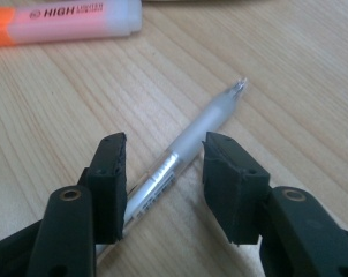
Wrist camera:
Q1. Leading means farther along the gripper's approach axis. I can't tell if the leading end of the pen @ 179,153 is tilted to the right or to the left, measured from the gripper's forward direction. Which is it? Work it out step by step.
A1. Ends: upper 244,79; lower 116,226
Axis, lower to upper (right, down, forward): x=0.63, y=-0.70, z=0.34
Fingers: x=-0.12, y=-0.31, z=0.94
Result: To the right

